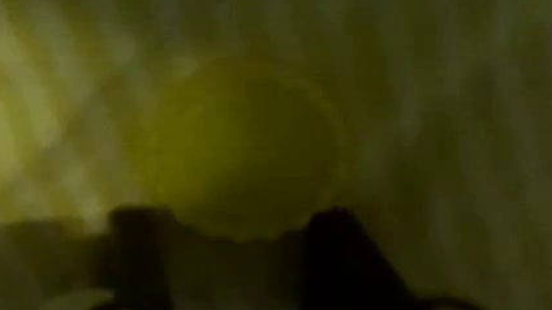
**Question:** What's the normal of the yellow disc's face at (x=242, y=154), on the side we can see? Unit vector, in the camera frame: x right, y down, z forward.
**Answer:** x=0.13, y=0.33, z=-0.93

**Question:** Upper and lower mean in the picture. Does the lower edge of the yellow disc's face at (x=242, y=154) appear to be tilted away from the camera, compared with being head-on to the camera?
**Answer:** yes

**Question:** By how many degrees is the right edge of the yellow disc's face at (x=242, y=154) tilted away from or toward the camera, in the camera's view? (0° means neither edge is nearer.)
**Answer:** 6° away

